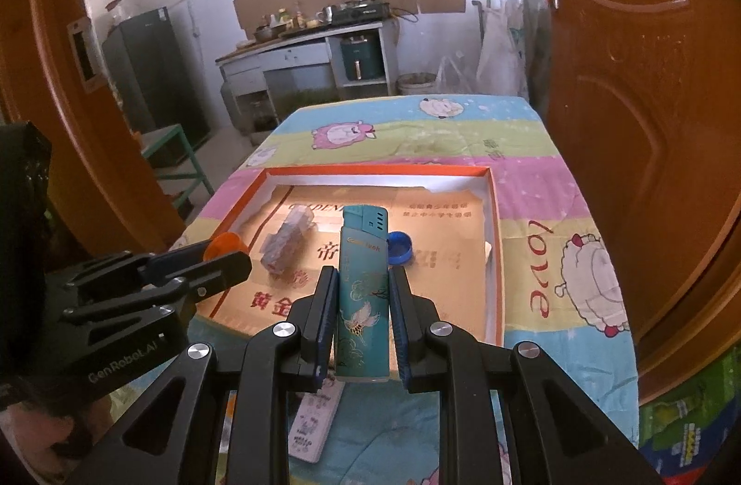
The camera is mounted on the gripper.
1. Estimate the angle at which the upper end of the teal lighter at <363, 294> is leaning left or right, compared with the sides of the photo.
1 degree right.
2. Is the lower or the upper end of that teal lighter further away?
The upper end.
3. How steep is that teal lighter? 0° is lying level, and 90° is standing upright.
16 degrees.
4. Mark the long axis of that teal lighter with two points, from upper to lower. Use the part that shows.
<364, 205> and <362, 382>
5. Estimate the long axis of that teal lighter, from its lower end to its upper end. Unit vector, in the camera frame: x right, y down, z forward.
(0.00, -0.90, 0.43)
